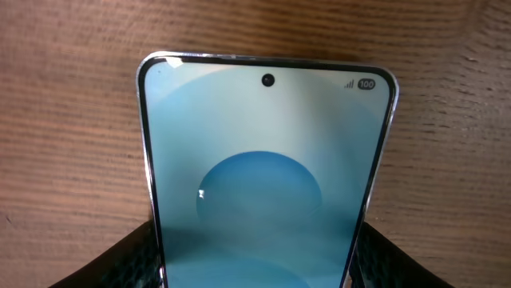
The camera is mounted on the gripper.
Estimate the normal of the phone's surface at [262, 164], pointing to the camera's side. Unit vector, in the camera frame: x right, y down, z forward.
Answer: (0.02, 0.35, -0.94)
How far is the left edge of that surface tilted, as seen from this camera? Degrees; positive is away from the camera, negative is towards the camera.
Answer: -3
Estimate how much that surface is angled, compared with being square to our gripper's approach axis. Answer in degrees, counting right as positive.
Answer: 2
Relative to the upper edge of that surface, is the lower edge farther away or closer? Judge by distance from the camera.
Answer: Farther away.
